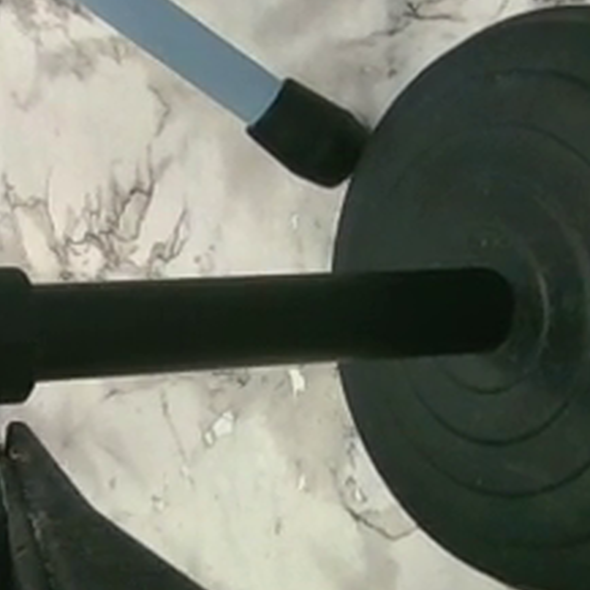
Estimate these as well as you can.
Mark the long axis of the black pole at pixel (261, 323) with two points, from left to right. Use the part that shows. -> (34, 336) and (513, 308)
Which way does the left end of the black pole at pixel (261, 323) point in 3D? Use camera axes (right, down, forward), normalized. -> (-0.79, 0.04, -0.61)
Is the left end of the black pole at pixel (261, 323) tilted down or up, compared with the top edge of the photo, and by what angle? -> Down by 3 degrees
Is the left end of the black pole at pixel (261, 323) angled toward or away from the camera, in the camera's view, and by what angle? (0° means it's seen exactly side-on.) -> Toward the camera by 38 degrees
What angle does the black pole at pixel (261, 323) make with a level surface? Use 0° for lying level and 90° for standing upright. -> 88 degrees
